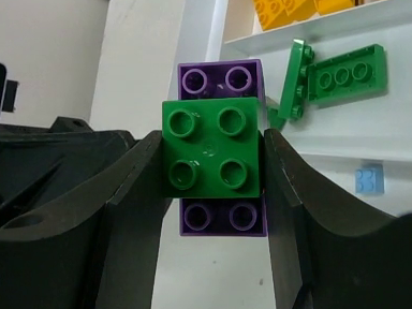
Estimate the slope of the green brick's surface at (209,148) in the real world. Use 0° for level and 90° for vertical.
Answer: 51 degrees.
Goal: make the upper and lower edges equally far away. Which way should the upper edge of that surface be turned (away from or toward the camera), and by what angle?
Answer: Turn it 5 degrees away from the camera.
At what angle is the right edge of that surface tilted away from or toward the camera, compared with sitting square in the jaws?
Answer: 5 degrees toward.
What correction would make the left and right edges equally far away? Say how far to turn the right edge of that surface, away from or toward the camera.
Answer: Turn it 8 degrees away from the camera.
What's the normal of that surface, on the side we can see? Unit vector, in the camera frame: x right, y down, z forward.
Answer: [-0.14, 0.10, -0.98]
